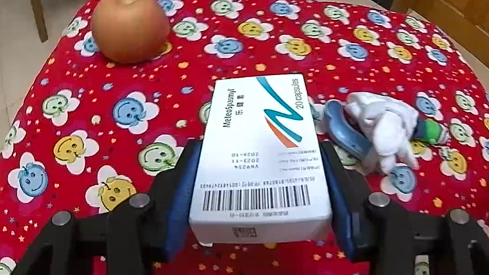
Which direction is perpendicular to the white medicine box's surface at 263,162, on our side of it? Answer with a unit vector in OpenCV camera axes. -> (-0.12, -0.67, -0.73)
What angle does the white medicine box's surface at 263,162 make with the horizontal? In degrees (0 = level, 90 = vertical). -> 17 degrees
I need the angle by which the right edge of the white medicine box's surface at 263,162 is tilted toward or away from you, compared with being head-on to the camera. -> toward me by 5 degrees
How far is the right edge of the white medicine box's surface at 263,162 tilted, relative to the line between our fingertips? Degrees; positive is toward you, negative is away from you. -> 5
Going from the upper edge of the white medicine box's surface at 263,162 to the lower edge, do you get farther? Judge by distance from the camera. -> no
